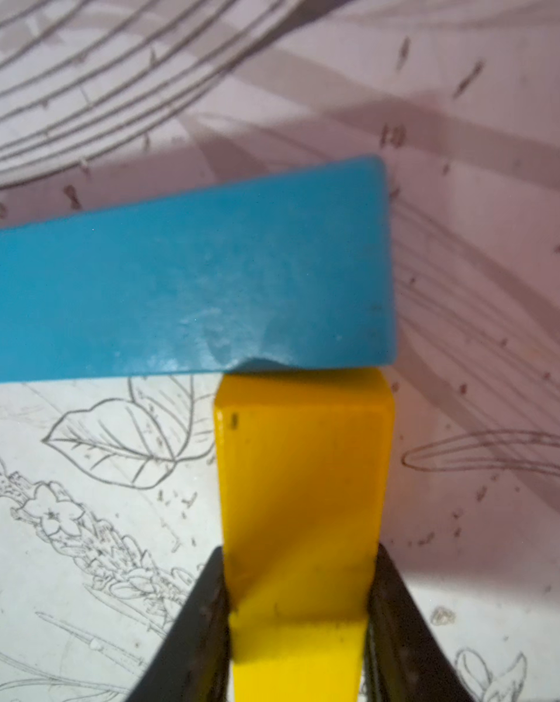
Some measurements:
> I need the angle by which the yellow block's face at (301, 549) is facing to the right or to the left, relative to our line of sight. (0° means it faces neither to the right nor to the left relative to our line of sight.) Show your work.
Normal (right, down, forward): (-0.05, 0.36, -0.93)
Result: 0 degrees
